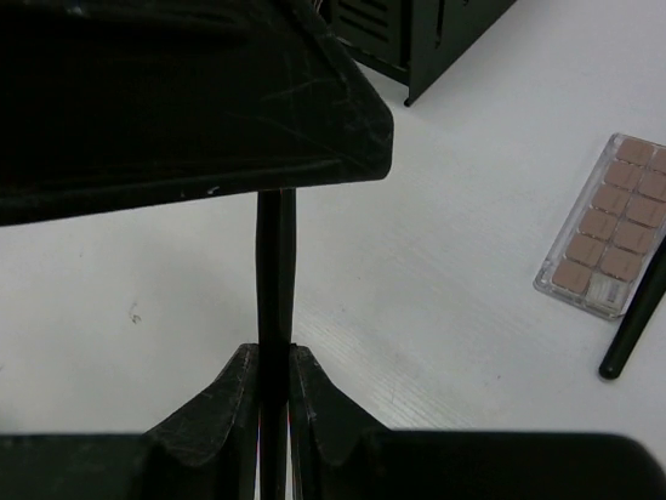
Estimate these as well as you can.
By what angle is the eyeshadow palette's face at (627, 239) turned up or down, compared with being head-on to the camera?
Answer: up by 31 degrees
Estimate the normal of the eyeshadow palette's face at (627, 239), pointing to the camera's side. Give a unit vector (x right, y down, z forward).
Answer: x=-0.12, y=-0.47, z=-0.87
